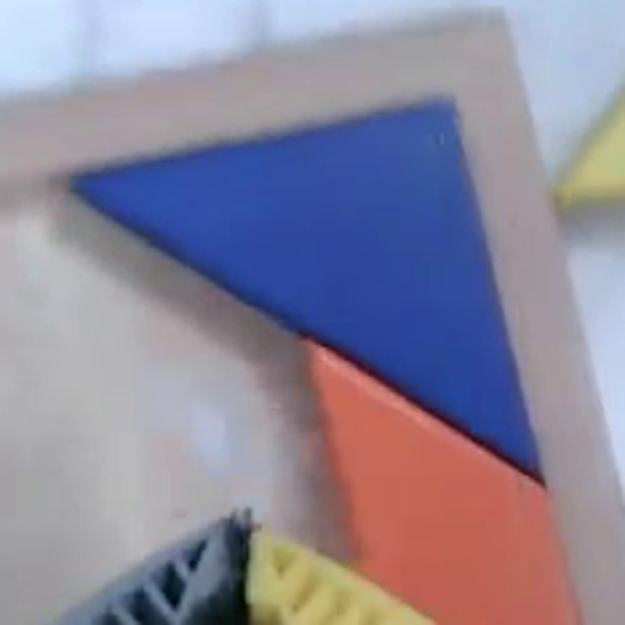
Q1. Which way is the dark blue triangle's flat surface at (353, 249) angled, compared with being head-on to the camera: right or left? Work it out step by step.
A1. Normal (right, down, forward): (0.13, -0.01, -0.99)
Result: right

